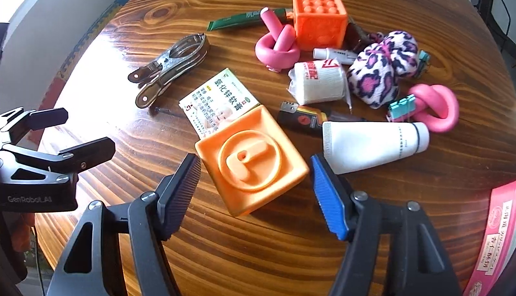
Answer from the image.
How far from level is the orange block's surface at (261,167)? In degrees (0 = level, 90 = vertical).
3 degrees
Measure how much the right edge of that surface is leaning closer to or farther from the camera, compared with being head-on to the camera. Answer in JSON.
{"direction": "closer", "degrees": 8}
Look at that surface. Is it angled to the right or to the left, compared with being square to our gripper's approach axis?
left
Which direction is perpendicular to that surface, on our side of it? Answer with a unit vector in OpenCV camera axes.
x=-0.15, y=-0.21, z=-0.97
